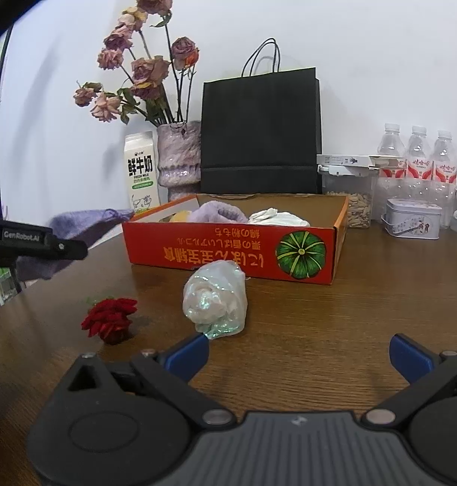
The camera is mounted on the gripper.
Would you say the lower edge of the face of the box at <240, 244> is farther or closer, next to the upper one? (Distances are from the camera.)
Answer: Farther.
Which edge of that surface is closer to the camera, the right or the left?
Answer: The right edge.
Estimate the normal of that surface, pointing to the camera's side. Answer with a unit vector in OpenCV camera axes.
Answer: (-0.44, 0.36, -0.82)
